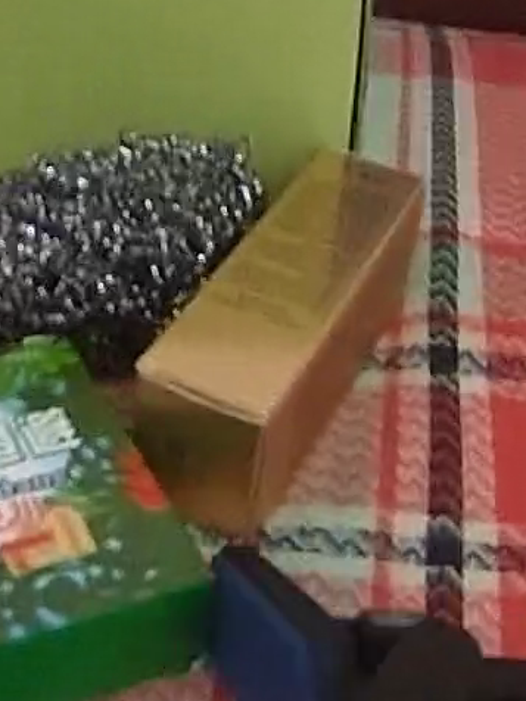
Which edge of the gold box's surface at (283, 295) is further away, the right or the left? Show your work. Normal (right, down, forward): [0.14, -0.74, -0.65]
Result: the right edge
